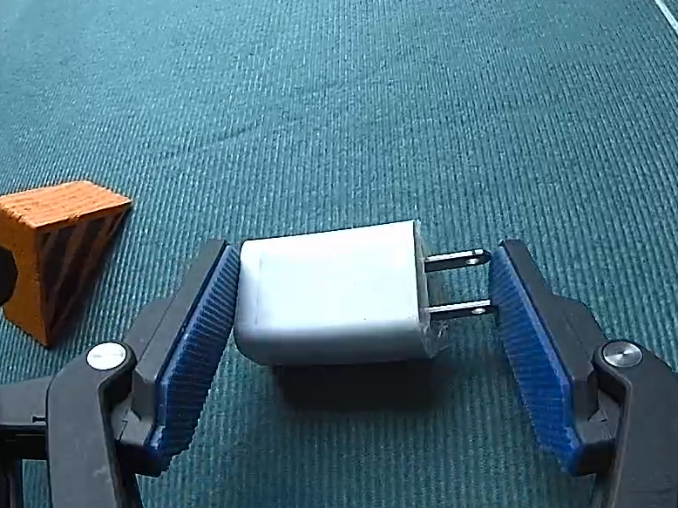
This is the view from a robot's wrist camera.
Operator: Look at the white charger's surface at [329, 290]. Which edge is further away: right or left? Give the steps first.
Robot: Normal (right, down, forward): x=-0.26, y=-0.32, z=-0.91
Result: left
